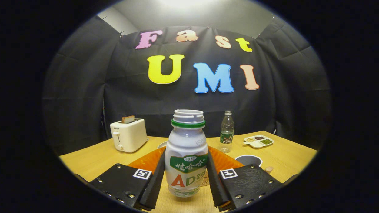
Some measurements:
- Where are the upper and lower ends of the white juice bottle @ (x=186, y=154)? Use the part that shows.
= (x=187, y=109) and (x=184, y=197)
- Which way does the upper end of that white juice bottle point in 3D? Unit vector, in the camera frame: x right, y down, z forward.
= [0.03, -0.99, 0.12]
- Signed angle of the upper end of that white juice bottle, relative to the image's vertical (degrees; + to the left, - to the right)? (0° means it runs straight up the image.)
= -2
